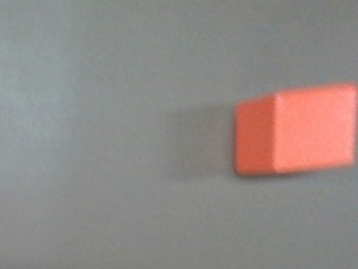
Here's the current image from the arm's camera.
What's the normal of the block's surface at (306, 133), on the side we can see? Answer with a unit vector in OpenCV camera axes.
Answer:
x=0.30, y=0.05, z=-0.95
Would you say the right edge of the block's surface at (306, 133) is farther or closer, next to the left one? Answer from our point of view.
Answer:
Farther.
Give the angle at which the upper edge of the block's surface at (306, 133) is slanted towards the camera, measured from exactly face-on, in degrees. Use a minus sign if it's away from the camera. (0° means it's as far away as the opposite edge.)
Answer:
5
